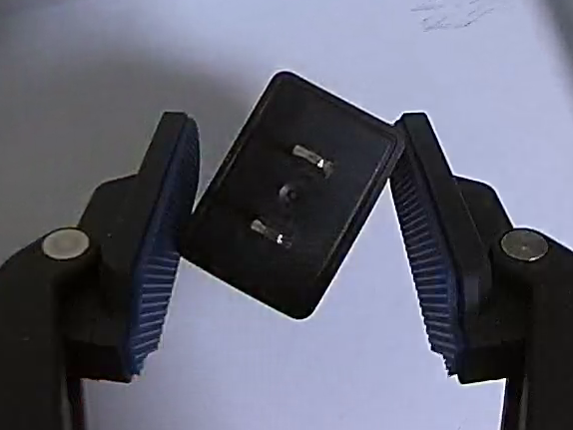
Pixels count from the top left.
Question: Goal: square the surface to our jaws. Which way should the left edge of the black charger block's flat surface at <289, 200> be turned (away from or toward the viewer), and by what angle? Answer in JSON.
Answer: {"turn": "toward", "degrees": 7}

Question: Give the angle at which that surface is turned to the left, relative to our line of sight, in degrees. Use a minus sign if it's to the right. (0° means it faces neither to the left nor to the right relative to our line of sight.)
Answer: 6

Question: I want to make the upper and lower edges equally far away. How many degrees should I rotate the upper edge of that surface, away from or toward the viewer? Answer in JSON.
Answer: {"turn": "away", "degrees": 2}

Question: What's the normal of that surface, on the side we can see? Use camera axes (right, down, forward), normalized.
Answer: [-0.11, 0.05, -0.99]

